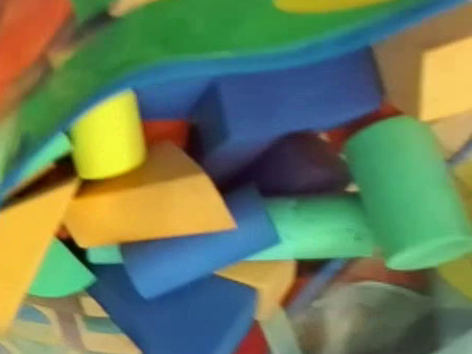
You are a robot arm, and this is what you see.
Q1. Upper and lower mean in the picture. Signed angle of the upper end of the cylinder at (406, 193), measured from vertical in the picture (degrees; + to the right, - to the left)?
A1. -16

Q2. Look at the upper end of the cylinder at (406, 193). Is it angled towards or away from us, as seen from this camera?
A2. away from us

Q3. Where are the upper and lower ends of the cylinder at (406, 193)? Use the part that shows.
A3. (385, 119) and (428, 268)

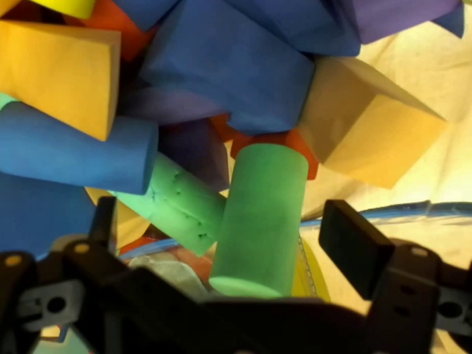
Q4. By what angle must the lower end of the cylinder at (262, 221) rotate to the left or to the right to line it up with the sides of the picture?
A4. turn it to the right by 10°

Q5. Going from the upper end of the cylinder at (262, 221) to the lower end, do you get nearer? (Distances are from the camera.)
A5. yes

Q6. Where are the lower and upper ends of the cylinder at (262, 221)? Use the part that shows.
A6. (248, 301) and (276, 144)

